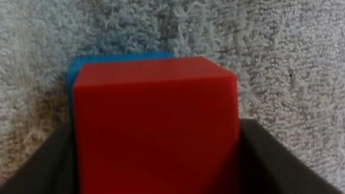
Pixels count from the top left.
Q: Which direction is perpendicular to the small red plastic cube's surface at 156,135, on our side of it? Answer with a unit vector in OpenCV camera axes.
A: (0.15, 0.21, -0.97)
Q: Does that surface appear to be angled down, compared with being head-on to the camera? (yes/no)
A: yes
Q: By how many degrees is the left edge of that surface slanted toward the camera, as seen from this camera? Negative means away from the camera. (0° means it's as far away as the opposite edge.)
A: 7
